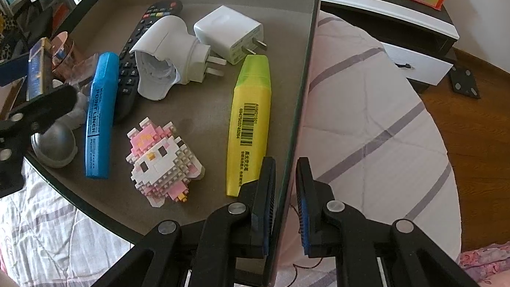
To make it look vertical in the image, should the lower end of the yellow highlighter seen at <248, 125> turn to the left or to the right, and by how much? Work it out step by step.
Ends: lower <240, 197>; upper <259, 54>
Result: turn it right by 7°
